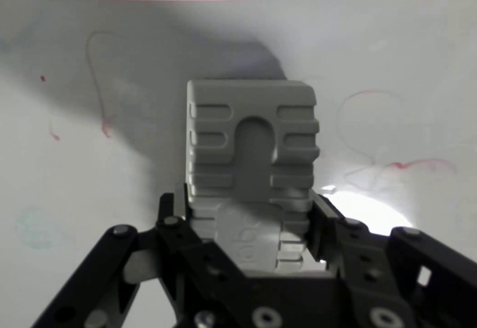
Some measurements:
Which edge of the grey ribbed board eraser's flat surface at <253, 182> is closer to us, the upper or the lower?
upper

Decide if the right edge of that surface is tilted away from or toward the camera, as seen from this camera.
away

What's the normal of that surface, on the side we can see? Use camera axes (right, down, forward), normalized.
(0.19, 0.15, -0.97)

